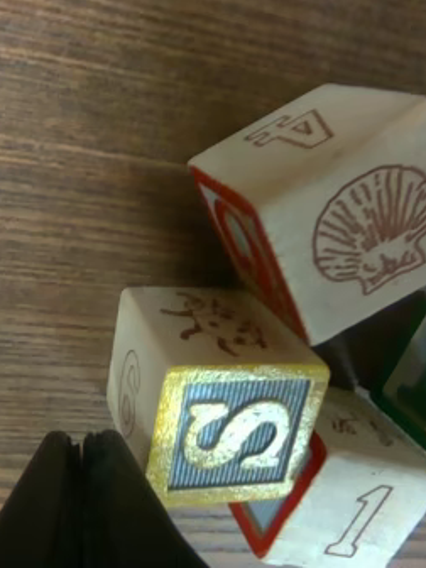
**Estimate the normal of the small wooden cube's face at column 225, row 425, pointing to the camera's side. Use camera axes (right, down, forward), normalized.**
(0.34, 0.39, -0.86)

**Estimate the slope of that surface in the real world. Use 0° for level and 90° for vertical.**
2 degrees.

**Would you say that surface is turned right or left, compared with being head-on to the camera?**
Right.

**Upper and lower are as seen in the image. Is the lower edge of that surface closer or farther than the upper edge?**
Farther.

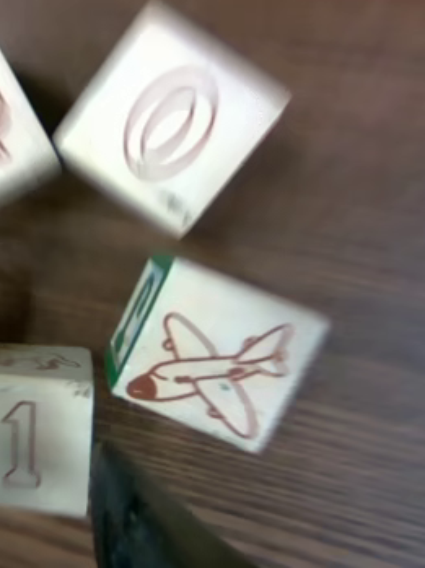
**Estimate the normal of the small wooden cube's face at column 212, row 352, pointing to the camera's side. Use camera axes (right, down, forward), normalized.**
(0.22, 0.15, -0.96)

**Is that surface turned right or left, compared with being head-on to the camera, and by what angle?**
13 degrees right.

